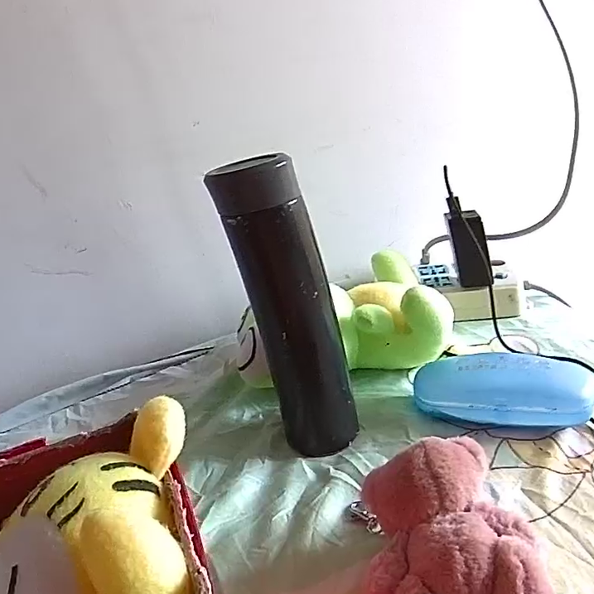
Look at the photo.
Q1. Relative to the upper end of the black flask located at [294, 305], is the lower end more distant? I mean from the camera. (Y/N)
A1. Y

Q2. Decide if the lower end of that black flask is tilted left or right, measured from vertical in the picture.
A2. Right

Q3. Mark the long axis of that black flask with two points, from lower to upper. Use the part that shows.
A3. [327, 455] and [246, 159]

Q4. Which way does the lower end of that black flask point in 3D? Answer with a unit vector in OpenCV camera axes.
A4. x=0.23, y=0.93, z=0.30

